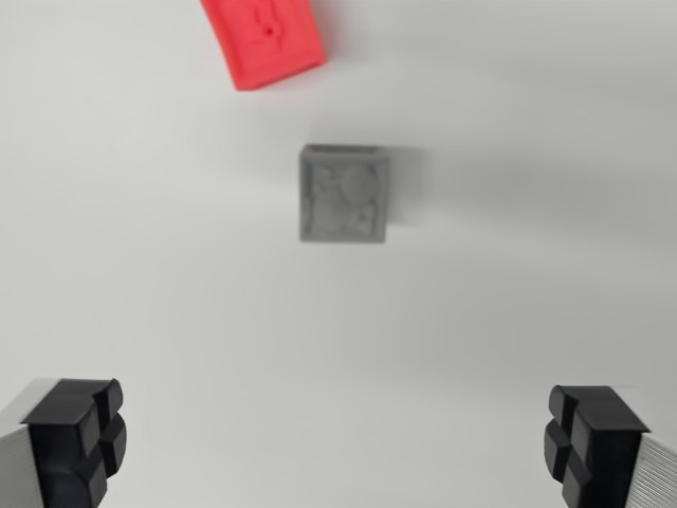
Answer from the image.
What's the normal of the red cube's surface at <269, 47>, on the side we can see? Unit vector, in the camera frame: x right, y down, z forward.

[0.01, 0.24, -0.97]

